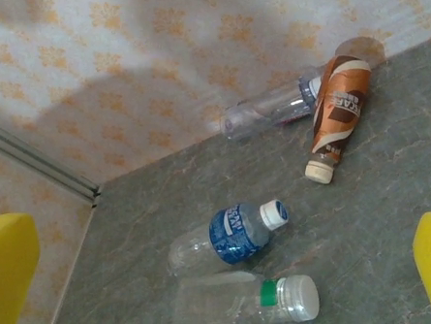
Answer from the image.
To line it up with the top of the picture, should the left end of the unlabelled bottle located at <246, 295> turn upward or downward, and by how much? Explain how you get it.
Ends: left <175, 294>; right <318, 297>
Result: Turn it 1 degree down.
